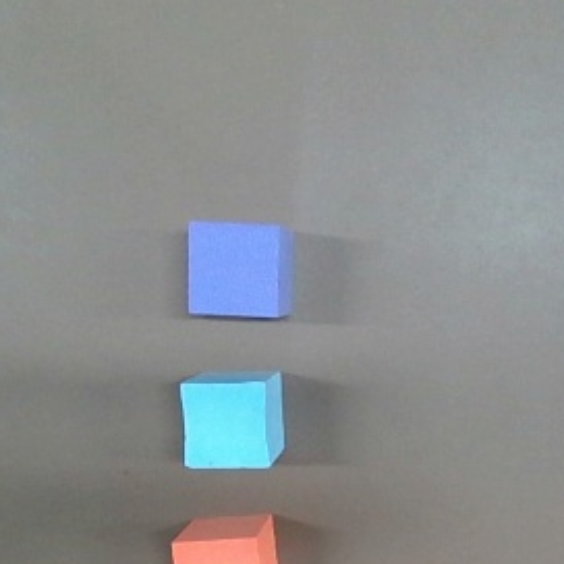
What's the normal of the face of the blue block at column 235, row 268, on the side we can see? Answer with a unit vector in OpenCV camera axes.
x=-0.19, y=0.00, z=-0.98
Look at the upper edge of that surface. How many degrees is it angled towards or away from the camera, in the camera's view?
away by 1 degree
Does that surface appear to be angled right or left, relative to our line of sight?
left
